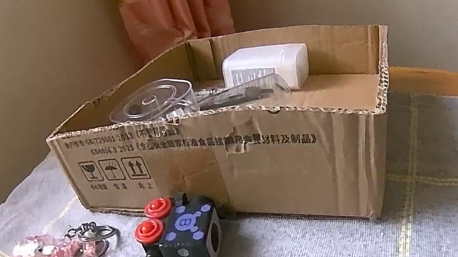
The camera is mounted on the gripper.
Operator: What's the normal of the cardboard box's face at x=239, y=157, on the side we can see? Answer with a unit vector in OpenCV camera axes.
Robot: (-0.35, 0.48, -0.81)
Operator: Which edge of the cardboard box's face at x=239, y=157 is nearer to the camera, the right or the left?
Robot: right
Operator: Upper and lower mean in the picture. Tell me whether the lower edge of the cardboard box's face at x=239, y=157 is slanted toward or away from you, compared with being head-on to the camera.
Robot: away
